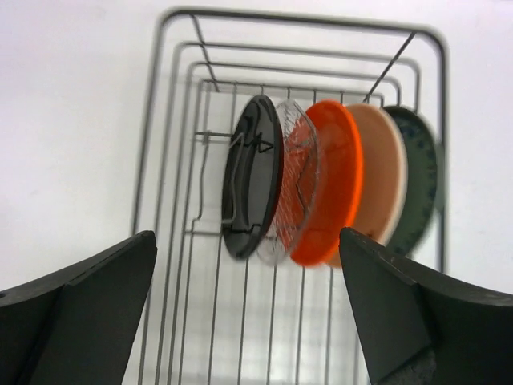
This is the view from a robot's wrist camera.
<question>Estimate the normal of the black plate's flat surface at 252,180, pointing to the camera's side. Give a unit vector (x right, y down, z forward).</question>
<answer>[-0.91, -0.12, -0.40]</answer>
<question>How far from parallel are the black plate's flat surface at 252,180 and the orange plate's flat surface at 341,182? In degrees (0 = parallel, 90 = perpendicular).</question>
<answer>1 degree</answer>
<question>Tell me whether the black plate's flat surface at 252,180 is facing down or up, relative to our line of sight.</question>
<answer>Up</answer>
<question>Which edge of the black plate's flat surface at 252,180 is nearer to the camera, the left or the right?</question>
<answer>Right</answer>
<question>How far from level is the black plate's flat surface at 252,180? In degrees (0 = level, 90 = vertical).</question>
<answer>66 degrees</answer>
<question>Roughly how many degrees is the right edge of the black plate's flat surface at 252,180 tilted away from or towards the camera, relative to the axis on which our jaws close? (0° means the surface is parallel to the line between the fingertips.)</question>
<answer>Towards by 65 degrees</answer>
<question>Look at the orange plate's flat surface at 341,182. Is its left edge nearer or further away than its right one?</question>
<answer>Further away</answer>
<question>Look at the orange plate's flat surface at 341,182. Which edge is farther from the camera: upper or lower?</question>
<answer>Upper</answer>
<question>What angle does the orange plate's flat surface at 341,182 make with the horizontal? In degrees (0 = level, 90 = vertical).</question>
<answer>67 degrees</answer>
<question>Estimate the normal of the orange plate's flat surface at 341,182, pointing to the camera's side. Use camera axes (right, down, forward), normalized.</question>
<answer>[-0.92, -0.12, -0.38]</answer>
